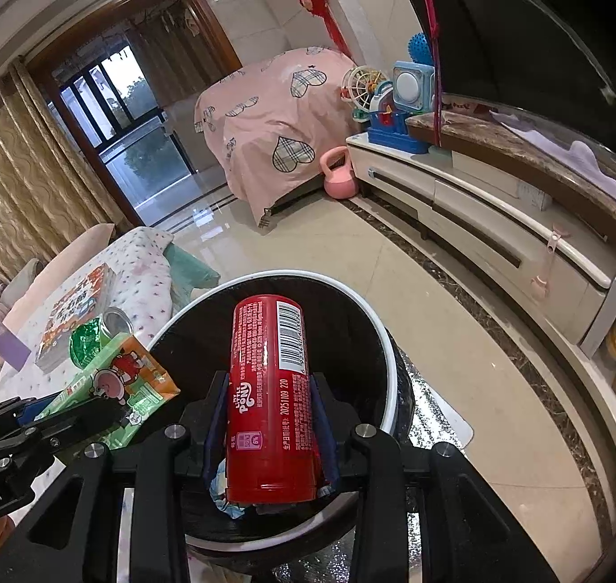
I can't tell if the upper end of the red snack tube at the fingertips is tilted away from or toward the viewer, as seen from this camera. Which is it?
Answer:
Away from the viewer.
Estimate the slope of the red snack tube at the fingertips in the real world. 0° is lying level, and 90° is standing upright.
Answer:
10°.
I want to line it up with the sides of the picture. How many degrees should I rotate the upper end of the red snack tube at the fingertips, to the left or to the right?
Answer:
0°.
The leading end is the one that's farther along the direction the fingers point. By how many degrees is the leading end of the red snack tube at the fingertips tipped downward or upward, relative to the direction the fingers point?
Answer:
Upward by 42°.
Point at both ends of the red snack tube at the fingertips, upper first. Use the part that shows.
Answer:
(x=269, y=294) and (x=270, y=506)
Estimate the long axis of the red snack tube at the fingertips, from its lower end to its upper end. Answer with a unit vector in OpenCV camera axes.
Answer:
x=-0.09, y=-0.80, z=0.59
